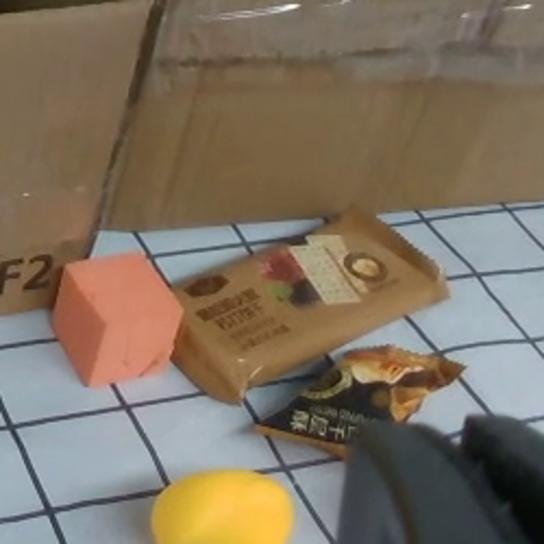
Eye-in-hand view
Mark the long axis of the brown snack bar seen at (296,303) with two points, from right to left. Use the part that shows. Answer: (423,240) and (176,364)
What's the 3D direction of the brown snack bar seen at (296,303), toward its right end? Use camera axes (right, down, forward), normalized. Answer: [0.66, -0.34, 0.67]
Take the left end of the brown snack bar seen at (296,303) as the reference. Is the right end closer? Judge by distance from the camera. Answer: No.
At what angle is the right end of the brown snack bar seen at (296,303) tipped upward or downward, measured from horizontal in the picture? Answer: 27 degrees up.
